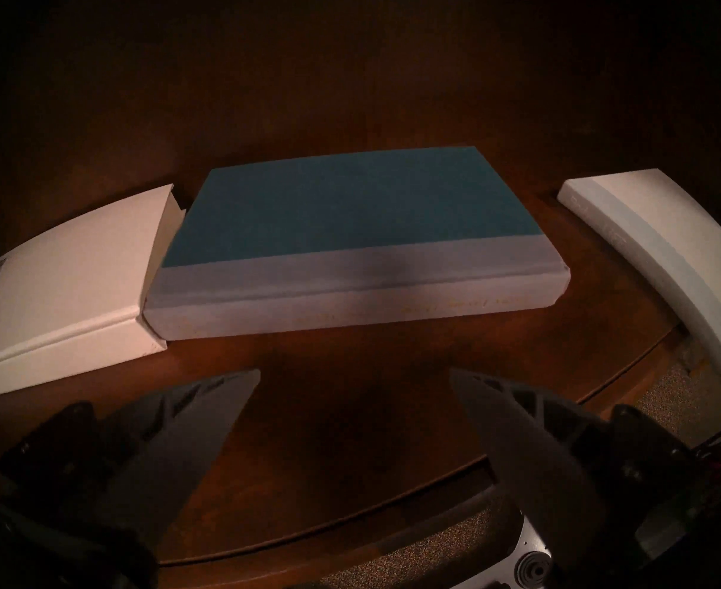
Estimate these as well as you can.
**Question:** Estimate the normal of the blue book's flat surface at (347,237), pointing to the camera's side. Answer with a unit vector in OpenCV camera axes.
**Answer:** [-0.03, -0.63, -0.78]

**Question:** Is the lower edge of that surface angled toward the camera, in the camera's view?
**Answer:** yes

